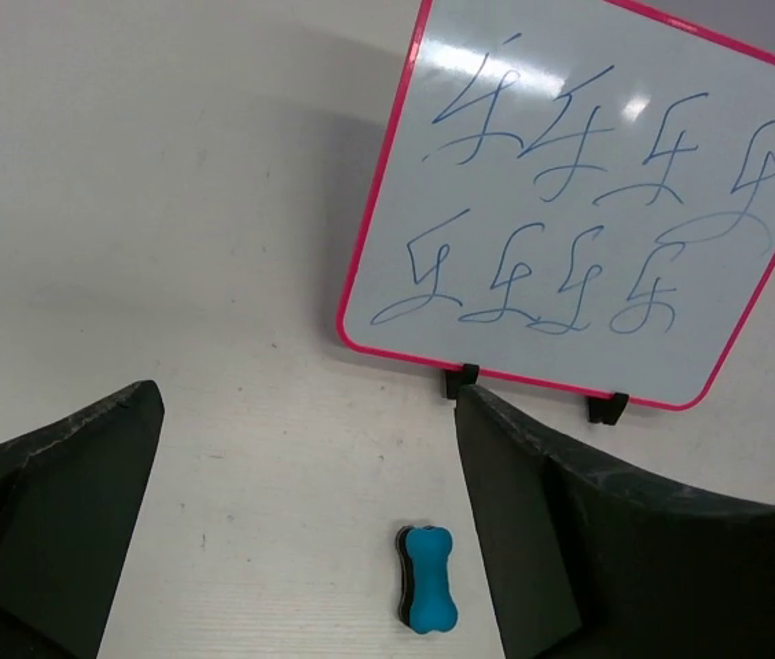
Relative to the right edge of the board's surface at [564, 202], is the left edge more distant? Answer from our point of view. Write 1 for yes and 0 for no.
0

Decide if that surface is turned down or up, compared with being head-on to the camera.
down

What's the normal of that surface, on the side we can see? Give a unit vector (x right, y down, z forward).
x=0.25, y=0.34, z=-0.91

